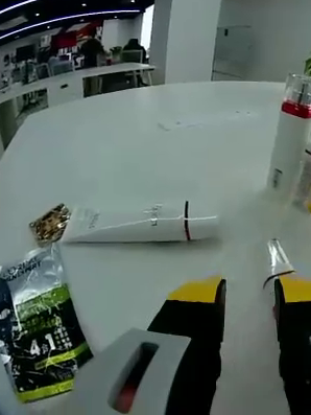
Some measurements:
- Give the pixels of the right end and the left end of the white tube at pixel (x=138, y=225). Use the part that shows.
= (x=217, y=220) and (x=60, y=226)
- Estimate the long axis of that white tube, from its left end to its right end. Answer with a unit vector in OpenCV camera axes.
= [0.95, -0.07, -0.32]
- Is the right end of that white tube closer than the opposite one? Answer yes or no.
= yes
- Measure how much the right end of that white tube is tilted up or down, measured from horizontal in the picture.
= 2° up
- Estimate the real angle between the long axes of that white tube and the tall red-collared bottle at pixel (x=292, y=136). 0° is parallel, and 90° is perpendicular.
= 78°
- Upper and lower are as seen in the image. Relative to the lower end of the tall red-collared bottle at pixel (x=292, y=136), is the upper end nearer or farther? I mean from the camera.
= nearer
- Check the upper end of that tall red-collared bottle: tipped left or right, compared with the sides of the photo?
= right
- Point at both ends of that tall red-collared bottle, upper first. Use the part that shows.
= (x=307, y=77) and (x=275, y=196)
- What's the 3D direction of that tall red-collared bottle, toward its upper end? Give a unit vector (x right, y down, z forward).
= [-0.05, -0.79, -0.61]
